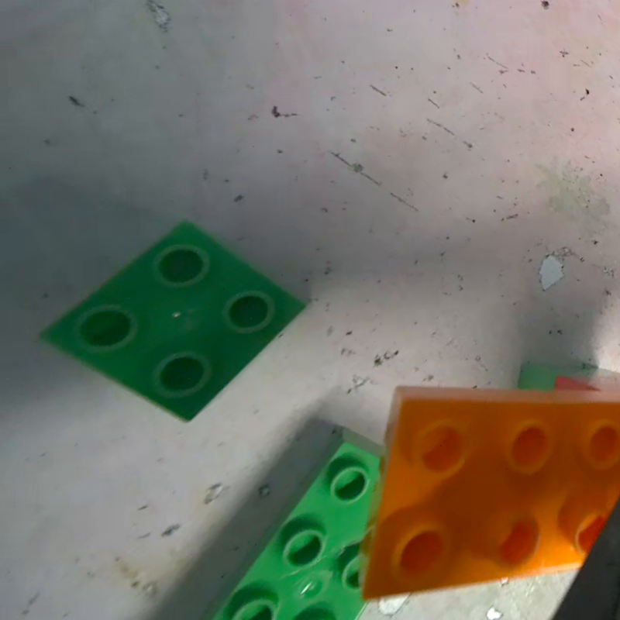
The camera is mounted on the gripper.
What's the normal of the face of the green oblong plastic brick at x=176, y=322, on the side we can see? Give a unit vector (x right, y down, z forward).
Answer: x=-0.06, y=0.02, z=-1.00
